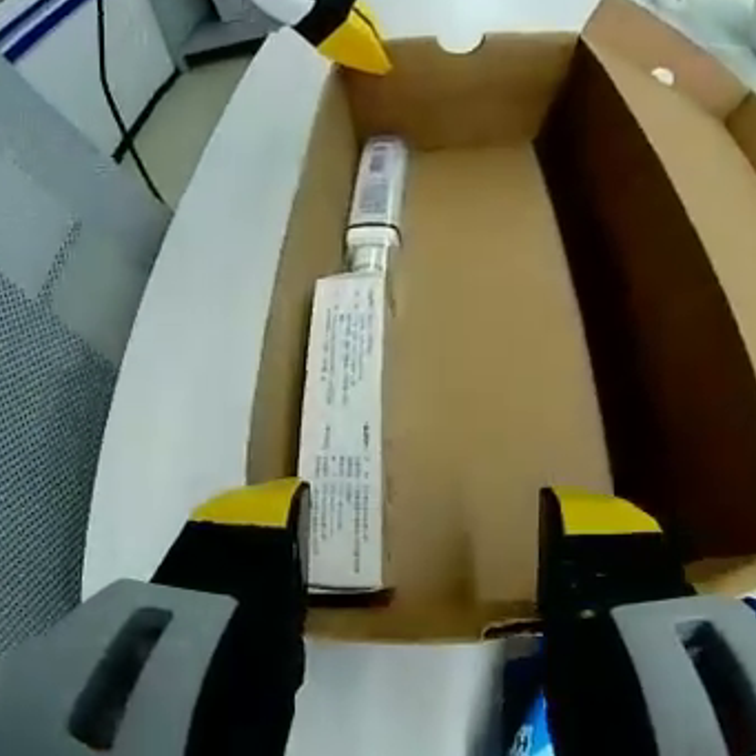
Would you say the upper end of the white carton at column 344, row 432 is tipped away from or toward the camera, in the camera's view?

away

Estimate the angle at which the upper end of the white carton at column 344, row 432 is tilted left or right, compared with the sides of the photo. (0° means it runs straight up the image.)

0°

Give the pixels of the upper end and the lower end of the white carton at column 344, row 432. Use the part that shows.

column 348, row 272 and column 347, row 591

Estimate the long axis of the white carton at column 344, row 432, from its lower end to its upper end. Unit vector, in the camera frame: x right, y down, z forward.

(-0.01, -0.91, 0.41)

